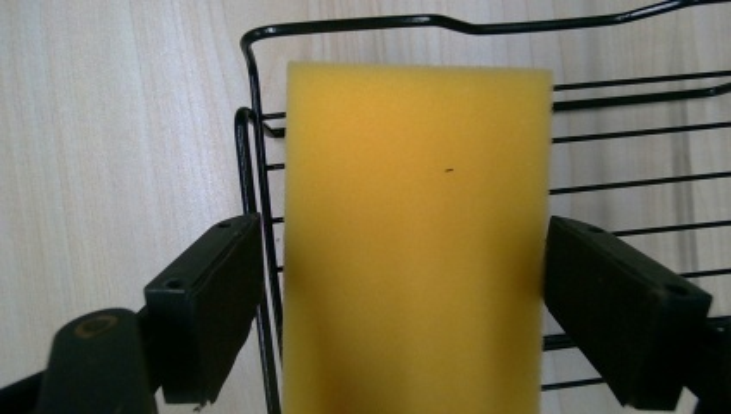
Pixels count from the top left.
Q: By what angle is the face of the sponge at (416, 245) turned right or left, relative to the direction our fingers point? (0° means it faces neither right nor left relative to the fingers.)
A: right by 2 degrees
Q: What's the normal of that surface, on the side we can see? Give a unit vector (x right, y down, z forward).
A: (0.04, 0.04, -1.00)
